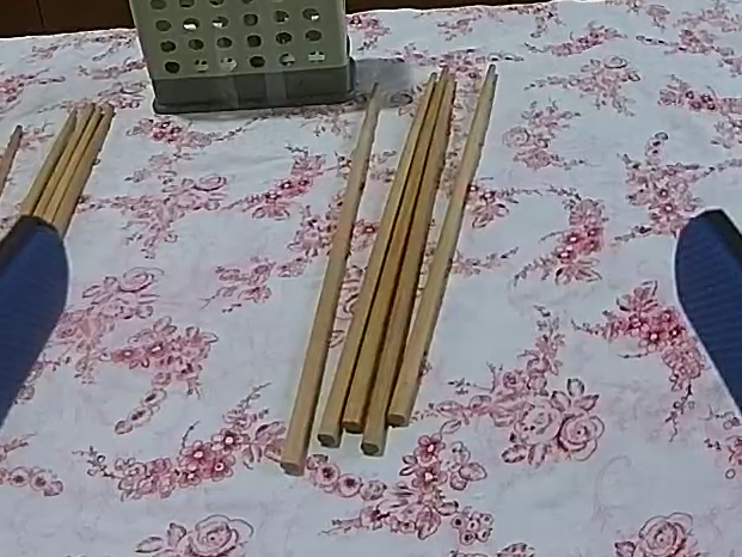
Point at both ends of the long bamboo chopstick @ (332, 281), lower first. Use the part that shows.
(288, 473) and (376, 86)
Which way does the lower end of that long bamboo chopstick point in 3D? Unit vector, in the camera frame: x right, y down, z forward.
(-0.12, 0.72, -0.68)
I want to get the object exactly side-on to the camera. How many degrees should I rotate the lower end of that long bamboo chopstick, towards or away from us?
Turn it away from us by 46°.
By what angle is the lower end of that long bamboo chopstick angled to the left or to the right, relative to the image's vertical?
Left by 13°.
